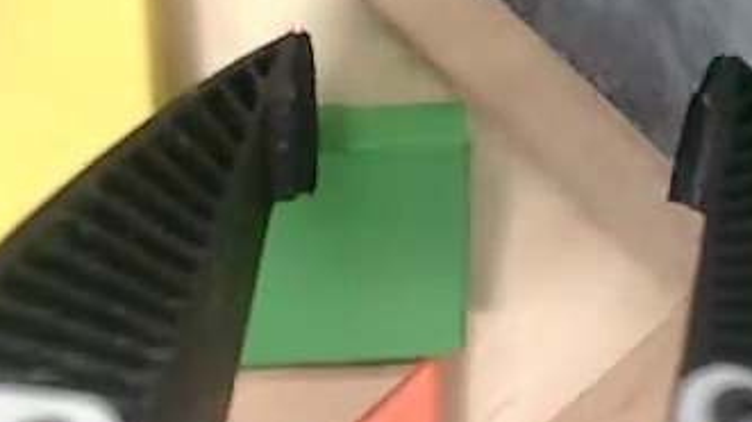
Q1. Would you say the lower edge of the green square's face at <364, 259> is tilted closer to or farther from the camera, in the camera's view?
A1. Farther

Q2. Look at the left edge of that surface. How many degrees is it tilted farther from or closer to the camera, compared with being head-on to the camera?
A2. 1° closer

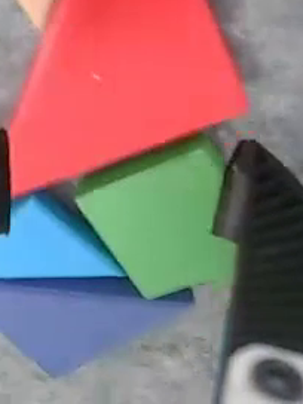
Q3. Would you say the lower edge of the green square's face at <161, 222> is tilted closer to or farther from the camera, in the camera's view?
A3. Farther

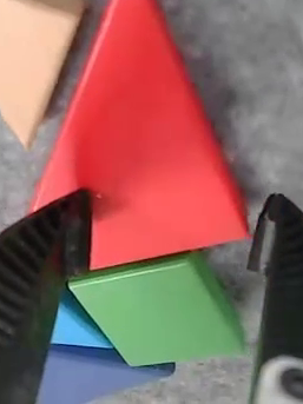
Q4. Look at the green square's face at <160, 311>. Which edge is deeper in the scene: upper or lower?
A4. Lower

